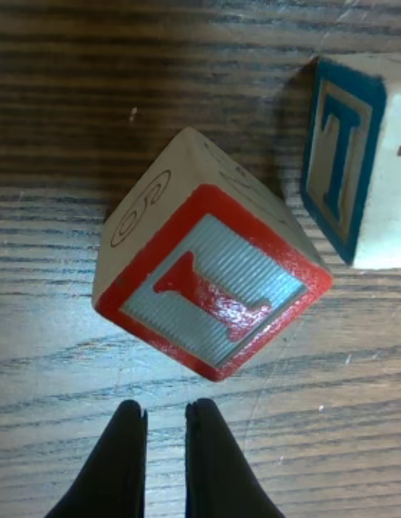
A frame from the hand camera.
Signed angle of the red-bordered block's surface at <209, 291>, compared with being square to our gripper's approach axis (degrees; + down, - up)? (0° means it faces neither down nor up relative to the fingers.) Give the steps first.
Normal (right, down, forward): [0.10, 0.47, -0.88]
Fingers: [-0.07, -0.44, 0.90]
Result: 2
